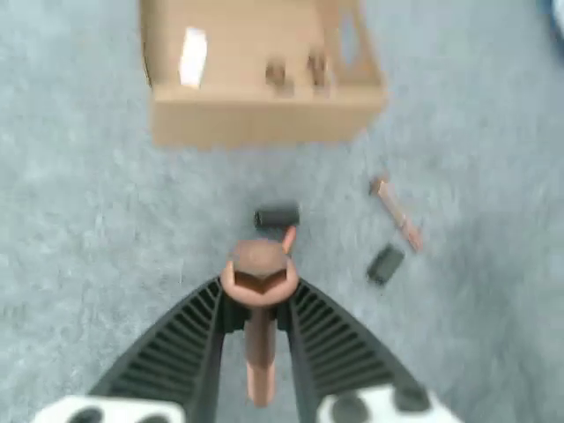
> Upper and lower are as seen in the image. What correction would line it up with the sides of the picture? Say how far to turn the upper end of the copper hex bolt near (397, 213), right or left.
Turn it right by 35 deg
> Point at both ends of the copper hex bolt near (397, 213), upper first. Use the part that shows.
(373, 179) and (422, 249)
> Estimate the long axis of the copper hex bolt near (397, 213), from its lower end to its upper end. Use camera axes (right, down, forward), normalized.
[-0.56, -0.83, 0.03]
